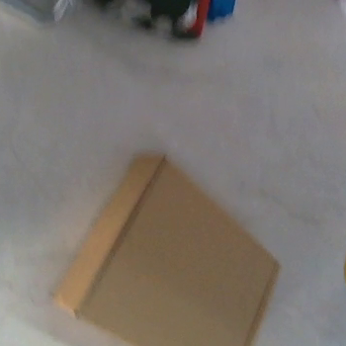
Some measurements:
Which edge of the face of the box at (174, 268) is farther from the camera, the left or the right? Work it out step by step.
Normal (right, down, forward): [0.64, 0.06, -0.77]
Result: right
